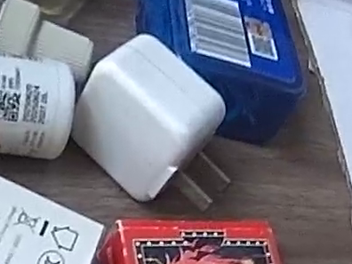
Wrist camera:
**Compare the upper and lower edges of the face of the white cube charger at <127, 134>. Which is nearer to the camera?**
the upper edge

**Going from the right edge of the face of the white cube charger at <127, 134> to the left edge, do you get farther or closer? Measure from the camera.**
farther

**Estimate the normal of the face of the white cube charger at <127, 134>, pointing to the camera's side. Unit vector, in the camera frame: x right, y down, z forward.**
(-0.51, 0.46, -0.73)

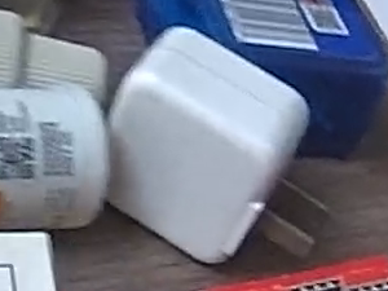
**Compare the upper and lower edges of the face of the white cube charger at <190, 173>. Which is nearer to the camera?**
the upper edge

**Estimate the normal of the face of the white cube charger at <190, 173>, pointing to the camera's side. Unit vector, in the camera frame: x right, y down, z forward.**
(-0.35, 0.51, -0.79)

